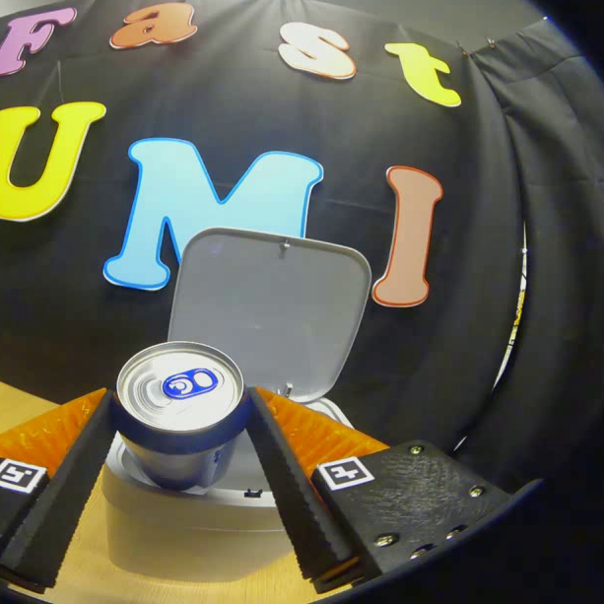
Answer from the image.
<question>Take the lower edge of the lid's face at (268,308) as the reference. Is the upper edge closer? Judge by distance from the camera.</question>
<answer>yes</answer>
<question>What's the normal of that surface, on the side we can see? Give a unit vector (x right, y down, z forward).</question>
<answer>(0.23, 0.27, -0.93)</answer>
